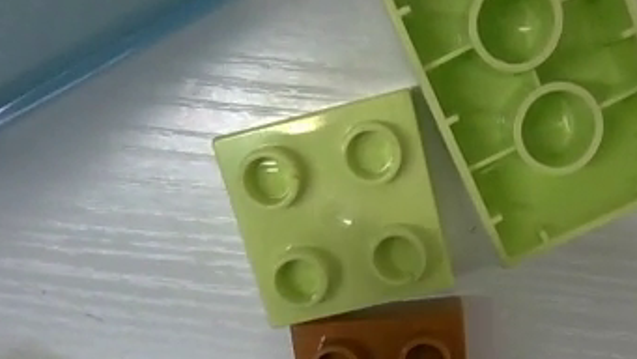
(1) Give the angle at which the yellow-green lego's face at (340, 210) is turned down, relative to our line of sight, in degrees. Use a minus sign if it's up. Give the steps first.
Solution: Normal (right, down, forward): [-0.13, 0.13, -0.98]
Result: 10
